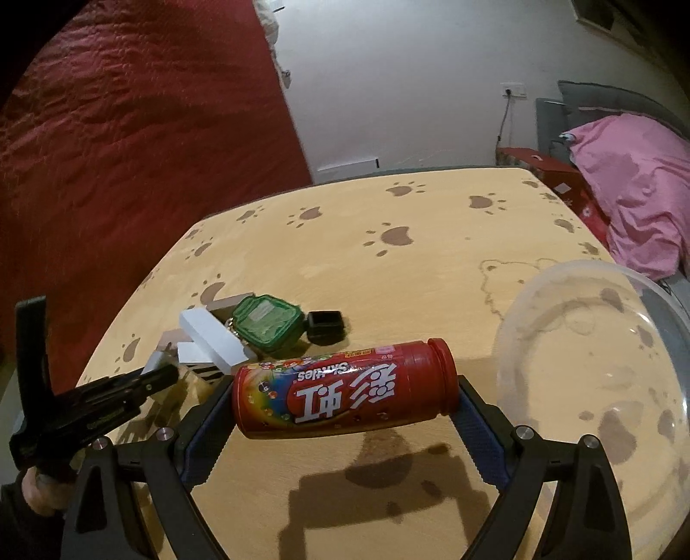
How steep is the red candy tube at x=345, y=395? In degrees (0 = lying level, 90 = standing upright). 9°
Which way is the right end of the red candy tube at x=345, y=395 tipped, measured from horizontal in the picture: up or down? up
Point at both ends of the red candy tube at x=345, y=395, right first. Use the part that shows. x=457, y=372 and x=232, y=407
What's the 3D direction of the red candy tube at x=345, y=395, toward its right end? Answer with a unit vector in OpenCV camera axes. x=0.99, y=-0.15, z=0.04
